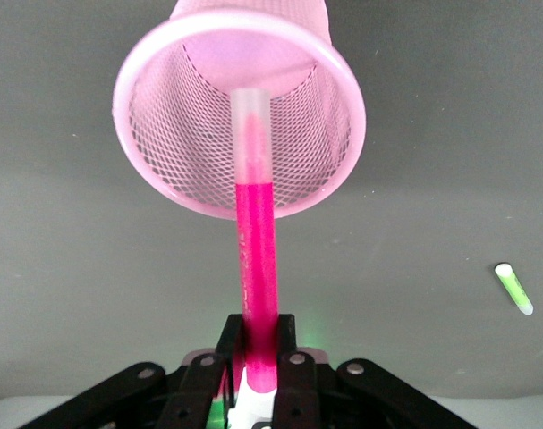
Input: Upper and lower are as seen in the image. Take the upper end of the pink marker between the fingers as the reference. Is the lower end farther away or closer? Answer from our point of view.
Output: Farther away
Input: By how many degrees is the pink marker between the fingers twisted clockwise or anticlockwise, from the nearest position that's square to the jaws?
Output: 0°
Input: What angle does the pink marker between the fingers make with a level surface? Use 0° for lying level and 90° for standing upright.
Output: 38°
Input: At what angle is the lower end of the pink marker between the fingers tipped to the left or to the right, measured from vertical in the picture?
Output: To the right by 2°
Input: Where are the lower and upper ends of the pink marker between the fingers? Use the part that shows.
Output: (262, 392) and (251, 88)
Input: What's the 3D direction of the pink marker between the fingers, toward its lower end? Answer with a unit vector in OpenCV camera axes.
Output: [0.03, 0.98, 0.19]
